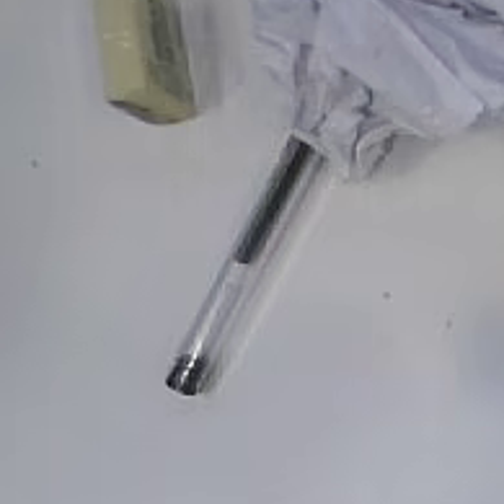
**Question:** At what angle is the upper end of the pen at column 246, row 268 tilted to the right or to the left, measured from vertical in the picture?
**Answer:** 27° right.

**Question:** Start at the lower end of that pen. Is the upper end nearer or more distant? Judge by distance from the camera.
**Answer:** Nearer.

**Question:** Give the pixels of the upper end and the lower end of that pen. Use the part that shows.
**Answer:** column 308, row 143 and column 183, row 394

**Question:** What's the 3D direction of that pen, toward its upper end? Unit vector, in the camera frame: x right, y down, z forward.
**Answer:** x=0.43, y=-0.89, z=-0.13

